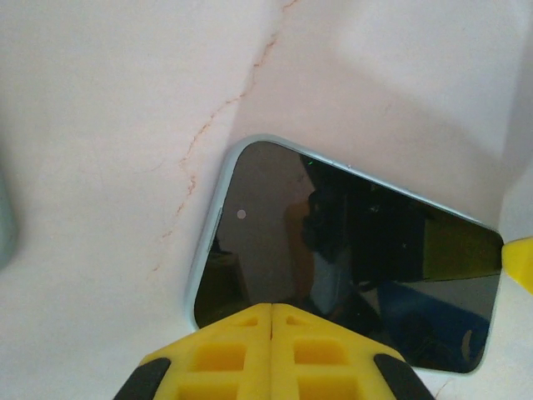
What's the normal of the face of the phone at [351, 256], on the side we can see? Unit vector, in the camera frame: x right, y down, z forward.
[0.36, 0.01, -0.93]
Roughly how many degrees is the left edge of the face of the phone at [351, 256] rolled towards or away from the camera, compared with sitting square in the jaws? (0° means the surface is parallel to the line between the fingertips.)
22° towards the camera
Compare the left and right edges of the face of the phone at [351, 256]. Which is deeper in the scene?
the right edge
